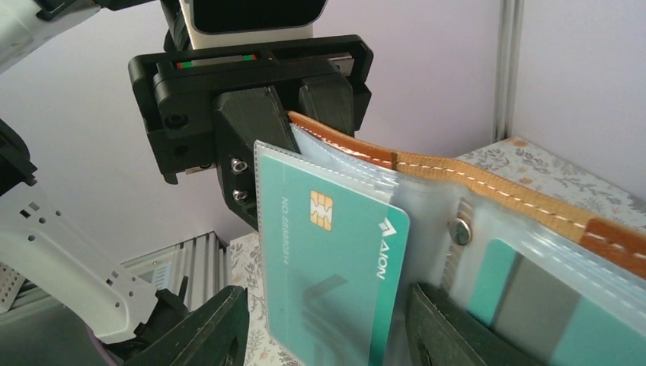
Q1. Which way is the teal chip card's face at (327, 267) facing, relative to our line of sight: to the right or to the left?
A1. left

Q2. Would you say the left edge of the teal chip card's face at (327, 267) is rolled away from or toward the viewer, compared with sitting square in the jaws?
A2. away

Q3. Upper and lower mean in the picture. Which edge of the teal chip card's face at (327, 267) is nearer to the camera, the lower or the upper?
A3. the upper edge

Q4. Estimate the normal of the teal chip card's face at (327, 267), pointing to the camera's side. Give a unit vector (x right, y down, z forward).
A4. x=-0.66, y=0.26, z=-0.71

